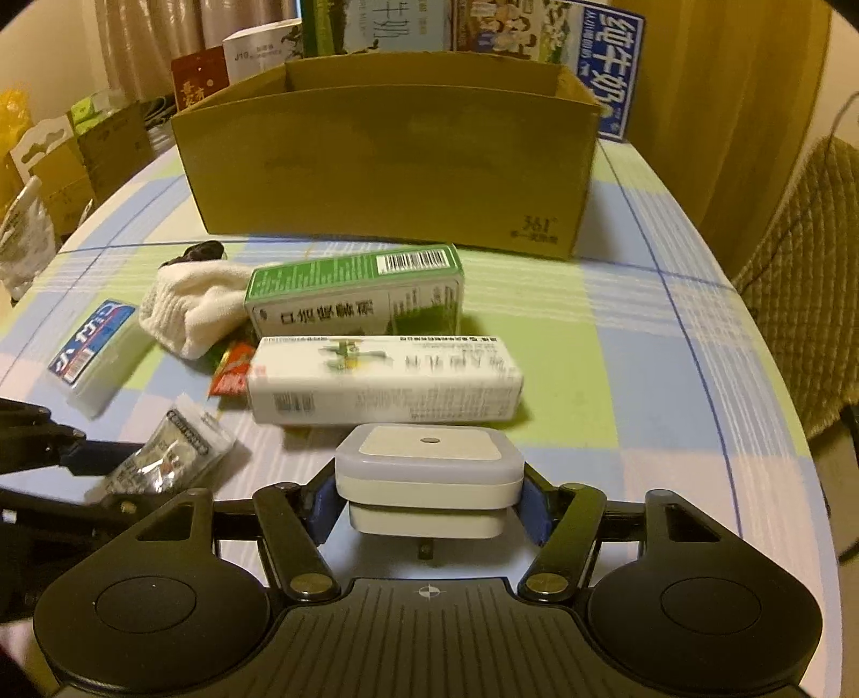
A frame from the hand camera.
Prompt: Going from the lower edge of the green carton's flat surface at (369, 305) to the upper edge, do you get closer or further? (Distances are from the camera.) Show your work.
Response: Normal (right, down, forward): [0.17, 0.69, -0.71]
Result: Closer.

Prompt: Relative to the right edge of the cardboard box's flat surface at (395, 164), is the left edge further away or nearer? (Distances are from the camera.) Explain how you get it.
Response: Normal (right, down, forward): [-0.18, 0.76, -0.63]
Result: Further away.

